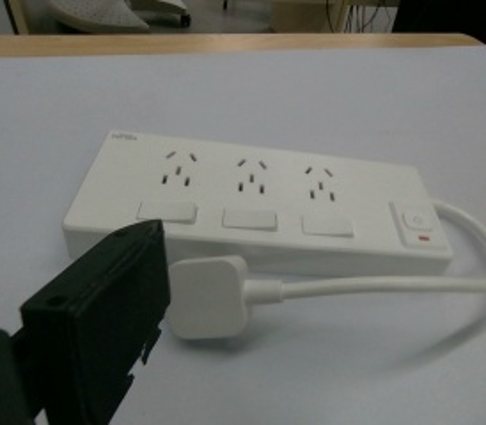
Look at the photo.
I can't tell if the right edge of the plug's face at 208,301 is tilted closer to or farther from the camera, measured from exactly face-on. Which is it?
Closer to the camera.
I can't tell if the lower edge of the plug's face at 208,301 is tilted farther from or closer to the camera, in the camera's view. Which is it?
Farther from the camera.
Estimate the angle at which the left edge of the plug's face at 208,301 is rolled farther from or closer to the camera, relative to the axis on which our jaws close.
Farther from the camera by 1 degree.
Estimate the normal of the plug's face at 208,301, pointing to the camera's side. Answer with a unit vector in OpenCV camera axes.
[-0.15, 0.10, -0.98]
